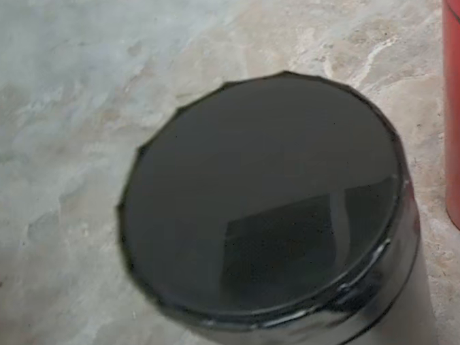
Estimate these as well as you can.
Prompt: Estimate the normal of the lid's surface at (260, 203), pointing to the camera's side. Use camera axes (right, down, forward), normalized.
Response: (-0.37, -0.48, -0.80)

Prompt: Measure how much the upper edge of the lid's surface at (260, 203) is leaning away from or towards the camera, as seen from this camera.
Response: 27 deg away

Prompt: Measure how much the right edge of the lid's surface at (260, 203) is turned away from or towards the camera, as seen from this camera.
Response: 22 deg towards

